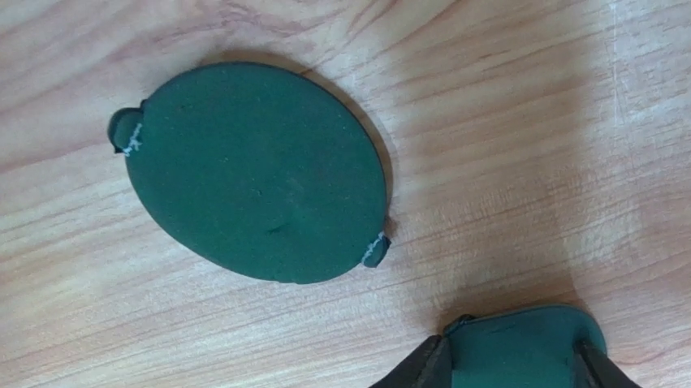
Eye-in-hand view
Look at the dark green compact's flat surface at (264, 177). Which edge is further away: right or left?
left
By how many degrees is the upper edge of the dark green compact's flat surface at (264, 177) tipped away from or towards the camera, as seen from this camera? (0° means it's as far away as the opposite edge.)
towards by 24°
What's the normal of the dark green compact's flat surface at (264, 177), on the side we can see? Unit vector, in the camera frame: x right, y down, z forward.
[-0.20, 0.40, -0.89]
